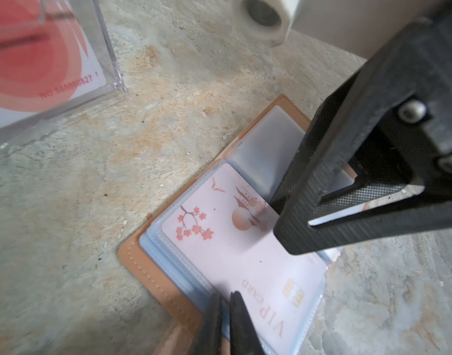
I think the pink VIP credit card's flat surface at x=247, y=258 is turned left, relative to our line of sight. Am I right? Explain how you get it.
Normal (right, down, forward): x=0.31, y=-0.41, z=-0.86
Result: No

